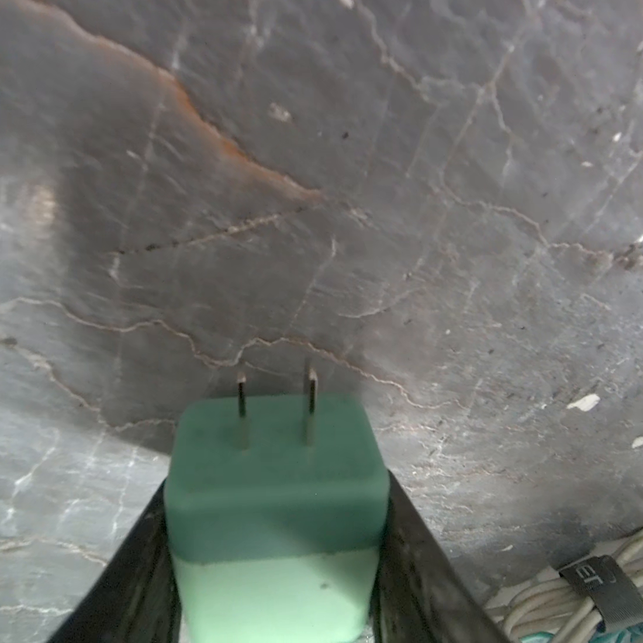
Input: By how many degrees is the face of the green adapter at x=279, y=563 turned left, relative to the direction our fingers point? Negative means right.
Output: -5
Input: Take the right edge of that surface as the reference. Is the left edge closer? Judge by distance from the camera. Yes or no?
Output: yes
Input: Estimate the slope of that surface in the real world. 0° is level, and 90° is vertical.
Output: 11 deg
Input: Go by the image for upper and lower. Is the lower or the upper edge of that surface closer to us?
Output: upper
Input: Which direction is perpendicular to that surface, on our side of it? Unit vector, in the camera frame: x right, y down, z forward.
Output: x=0.19, y=0.47, z=-0.86
